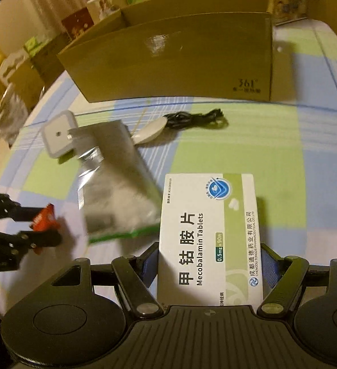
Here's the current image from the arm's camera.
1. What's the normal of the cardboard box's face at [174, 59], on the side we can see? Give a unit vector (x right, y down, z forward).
[-0.31, 0.88, -0.36]
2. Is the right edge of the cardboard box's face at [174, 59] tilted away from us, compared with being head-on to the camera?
No.
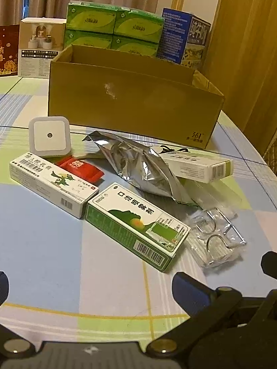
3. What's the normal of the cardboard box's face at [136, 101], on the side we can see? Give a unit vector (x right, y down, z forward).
[0.04, 0.67, -0.74]
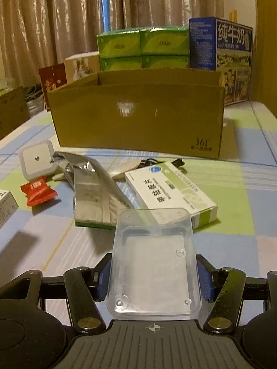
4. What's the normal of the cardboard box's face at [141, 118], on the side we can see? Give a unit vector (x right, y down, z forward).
[-0.32, 0.60, -0.73]
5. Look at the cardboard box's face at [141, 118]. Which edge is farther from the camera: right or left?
Left.
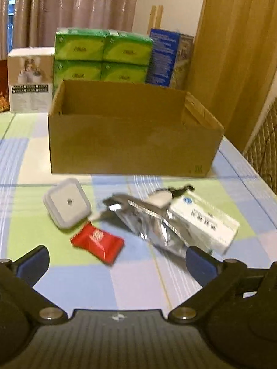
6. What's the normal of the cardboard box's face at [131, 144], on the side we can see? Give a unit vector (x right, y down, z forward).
[0.18, 0.70, -0.70]
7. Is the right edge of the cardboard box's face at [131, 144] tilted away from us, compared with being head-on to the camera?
Yes.
